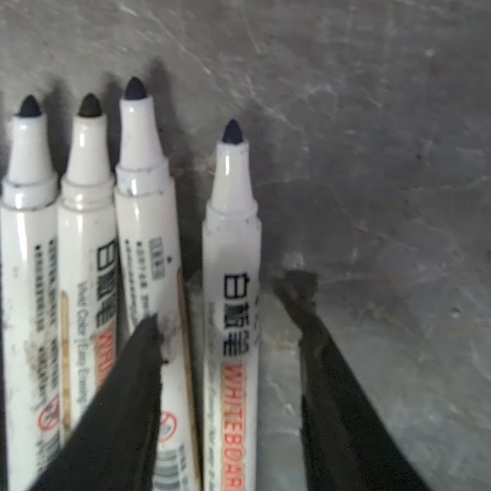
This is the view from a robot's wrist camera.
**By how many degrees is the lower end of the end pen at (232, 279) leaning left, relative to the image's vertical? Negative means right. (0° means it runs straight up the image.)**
0

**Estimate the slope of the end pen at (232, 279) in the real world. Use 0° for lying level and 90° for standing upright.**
1 degree.

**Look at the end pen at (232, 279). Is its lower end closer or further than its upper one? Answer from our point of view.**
Further.

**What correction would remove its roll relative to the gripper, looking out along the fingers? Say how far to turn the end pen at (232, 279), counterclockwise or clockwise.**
0 degrees.

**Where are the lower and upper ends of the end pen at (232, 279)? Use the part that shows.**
(233, 490) and (232, 119)

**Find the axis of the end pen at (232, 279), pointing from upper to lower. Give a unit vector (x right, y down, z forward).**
[-0.01, 0.86, 0.52]

